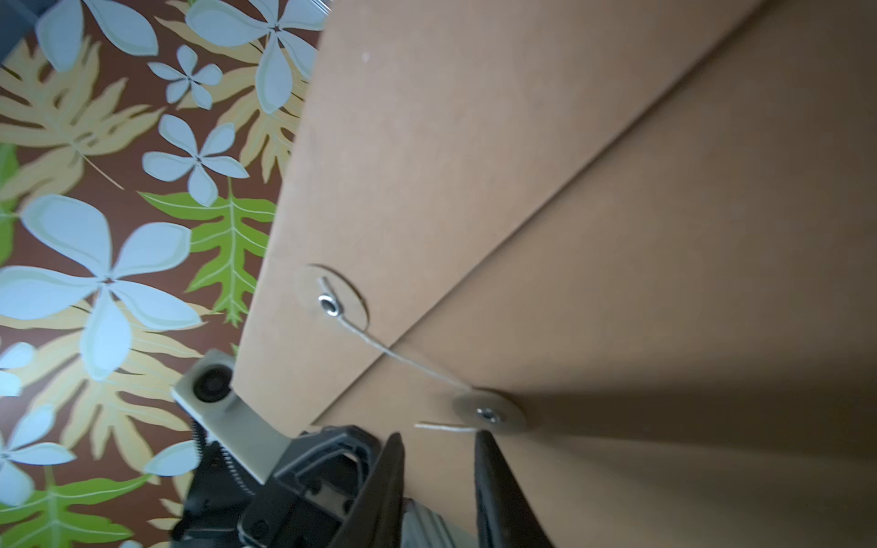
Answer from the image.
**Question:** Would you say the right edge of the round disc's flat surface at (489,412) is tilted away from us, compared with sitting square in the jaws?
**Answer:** No

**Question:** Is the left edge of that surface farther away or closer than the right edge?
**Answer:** Farther away

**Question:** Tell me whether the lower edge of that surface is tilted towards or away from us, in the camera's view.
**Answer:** Away

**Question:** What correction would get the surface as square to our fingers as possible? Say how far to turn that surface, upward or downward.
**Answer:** Turn it up by 16 degrees

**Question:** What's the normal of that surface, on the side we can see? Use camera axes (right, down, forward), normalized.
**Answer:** x=-0.36, y=0.64, z=-0.68

